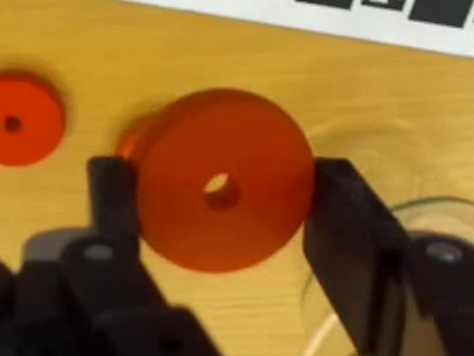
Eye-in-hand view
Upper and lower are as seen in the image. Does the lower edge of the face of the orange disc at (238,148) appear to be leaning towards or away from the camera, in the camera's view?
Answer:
Away from the camera
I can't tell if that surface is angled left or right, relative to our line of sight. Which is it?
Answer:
Right
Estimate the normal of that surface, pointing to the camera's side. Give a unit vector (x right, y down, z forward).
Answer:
(0.21, 0.31, -0.93)
